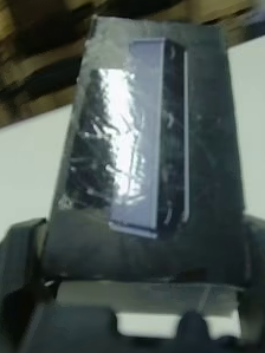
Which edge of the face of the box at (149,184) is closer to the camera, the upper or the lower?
Lower
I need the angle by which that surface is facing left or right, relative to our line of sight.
3 degrees left
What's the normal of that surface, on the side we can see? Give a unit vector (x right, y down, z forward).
(-0.08, -0.61, -0.79)
